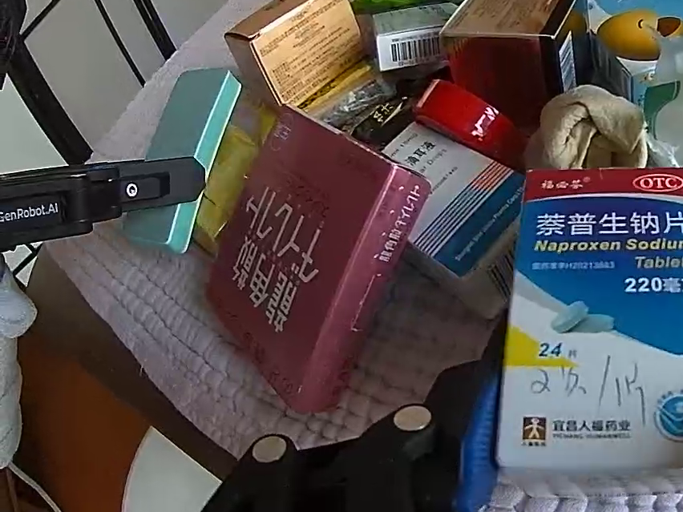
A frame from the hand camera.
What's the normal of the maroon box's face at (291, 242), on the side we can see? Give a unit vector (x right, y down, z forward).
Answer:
(-0.73, -0.25, -0.63)
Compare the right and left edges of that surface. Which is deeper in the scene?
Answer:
the left edge
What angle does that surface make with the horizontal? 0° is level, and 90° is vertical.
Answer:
22 degrees
